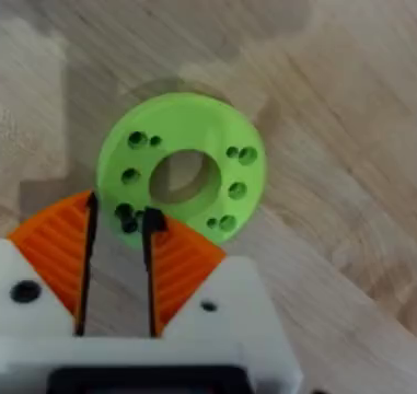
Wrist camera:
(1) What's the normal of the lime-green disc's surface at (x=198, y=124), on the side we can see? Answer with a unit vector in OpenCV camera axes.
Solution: (0.31, 0.37, -0.88)
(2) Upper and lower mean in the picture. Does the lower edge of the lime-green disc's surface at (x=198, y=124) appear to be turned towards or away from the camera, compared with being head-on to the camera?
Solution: away from the camera
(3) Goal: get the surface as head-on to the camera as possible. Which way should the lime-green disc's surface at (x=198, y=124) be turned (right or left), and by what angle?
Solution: turn it left by 18°
